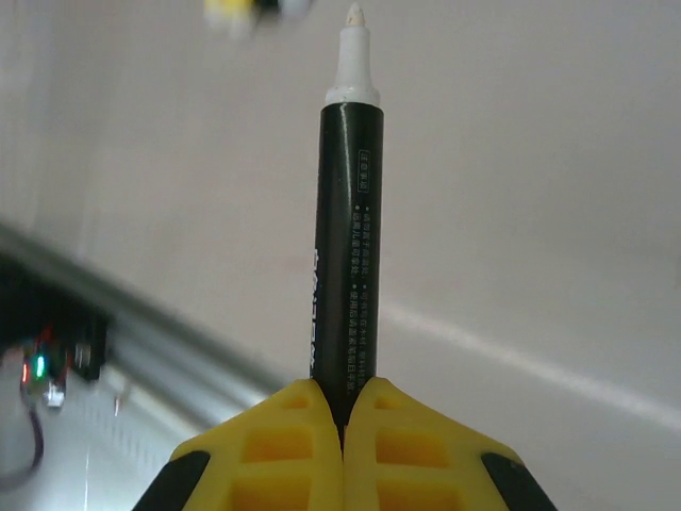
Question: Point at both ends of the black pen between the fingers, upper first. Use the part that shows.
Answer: (358, 3) and (336, 441)

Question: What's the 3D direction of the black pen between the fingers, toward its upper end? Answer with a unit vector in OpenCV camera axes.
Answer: [0.05, -1.00, 0.05]

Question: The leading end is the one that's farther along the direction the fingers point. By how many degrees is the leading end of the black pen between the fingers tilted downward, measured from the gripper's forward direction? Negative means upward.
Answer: -60

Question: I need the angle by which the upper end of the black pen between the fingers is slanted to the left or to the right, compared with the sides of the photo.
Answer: right by 3 degrees

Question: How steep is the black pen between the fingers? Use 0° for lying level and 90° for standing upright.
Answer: 13 degrees

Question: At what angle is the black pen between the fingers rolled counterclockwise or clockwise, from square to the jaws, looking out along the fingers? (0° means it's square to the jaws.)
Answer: CW by 3 degrees

